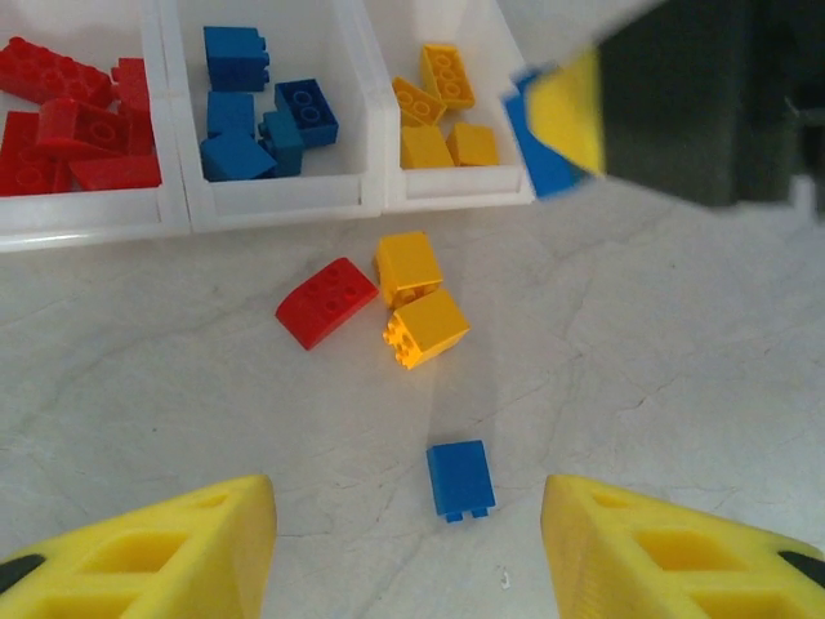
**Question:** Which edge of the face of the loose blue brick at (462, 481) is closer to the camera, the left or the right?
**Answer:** The left edge

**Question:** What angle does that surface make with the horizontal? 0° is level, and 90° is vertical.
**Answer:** 2°

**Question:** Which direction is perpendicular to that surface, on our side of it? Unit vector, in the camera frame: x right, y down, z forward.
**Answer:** (0.22, -0.41, -0.89)

